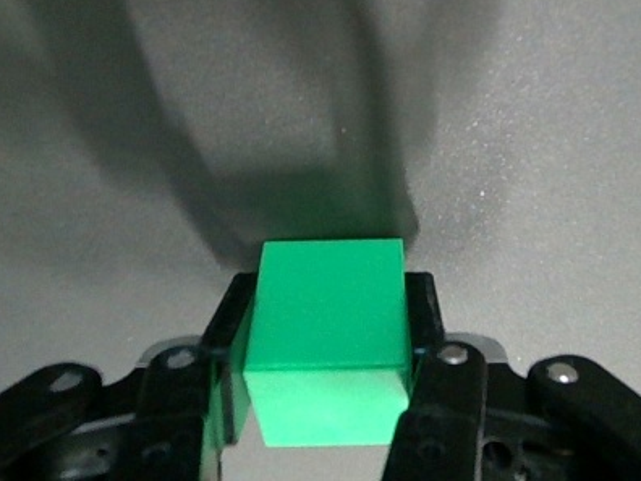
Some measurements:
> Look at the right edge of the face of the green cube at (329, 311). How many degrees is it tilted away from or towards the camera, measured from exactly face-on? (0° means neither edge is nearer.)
4 degrees towards
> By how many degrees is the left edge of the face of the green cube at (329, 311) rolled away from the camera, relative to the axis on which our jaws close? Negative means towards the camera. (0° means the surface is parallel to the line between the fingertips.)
-1
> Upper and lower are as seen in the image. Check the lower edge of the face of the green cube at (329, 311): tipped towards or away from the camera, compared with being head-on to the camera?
towards
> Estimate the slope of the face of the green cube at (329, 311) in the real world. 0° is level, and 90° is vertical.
88 degrees
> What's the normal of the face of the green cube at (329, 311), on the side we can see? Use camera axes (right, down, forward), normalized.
[-0.07, -0.62, -0.78]
